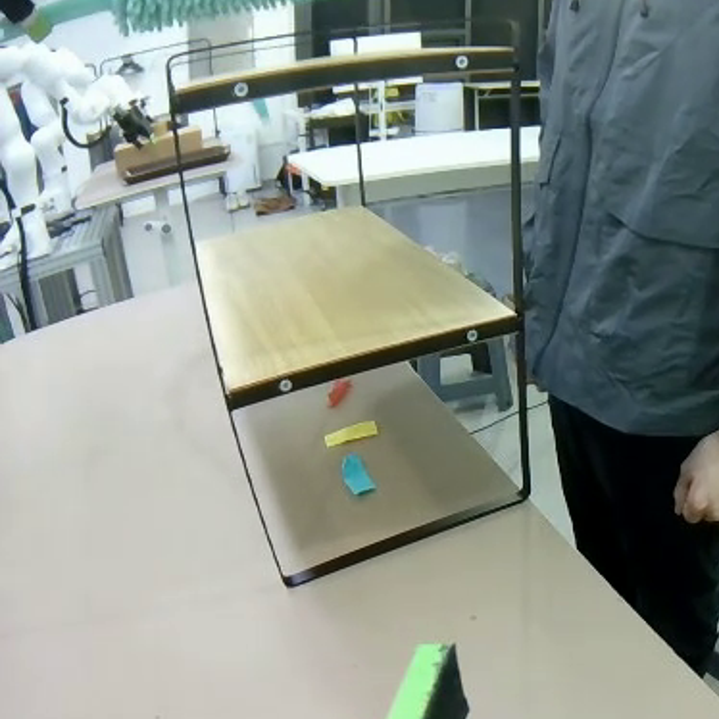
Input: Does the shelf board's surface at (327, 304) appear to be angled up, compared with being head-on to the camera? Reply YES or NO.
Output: YES
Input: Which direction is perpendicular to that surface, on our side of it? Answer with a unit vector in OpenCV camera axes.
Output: [-0.13, -0.89, -0.43]
